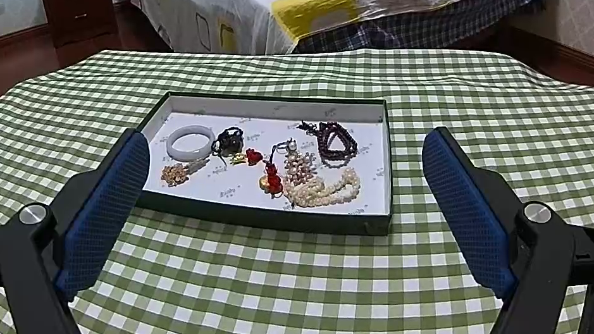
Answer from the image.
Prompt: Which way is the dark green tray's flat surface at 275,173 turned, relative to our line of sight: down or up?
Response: up

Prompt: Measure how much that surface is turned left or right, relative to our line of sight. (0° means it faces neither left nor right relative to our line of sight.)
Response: 7 degrees left

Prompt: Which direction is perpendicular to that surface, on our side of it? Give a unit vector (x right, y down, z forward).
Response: x=-0.06, y=-0.73, z=-0.68

